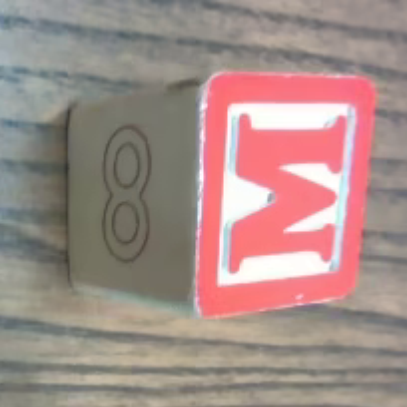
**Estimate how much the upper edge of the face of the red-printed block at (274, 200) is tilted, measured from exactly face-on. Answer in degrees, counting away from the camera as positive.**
-4

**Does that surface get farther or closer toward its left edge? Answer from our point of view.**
Closer

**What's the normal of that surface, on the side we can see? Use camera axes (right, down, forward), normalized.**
x=0.67, y=0.04, z=-0.74

